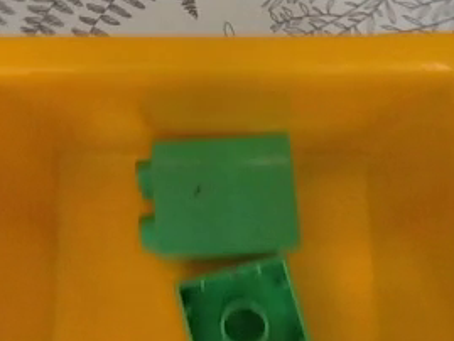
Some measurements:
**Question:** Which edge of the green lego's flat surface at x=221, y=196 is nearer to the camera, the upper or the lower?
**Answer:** lower

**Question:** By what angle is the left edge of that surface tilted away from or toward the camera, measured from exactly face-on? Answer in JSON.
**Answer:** {"direction": "toward", "degrees": 2}

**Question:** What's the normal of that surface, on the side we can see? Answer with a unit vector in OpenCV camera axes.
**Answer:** x=0.04, y=-0.21, z=-0.98

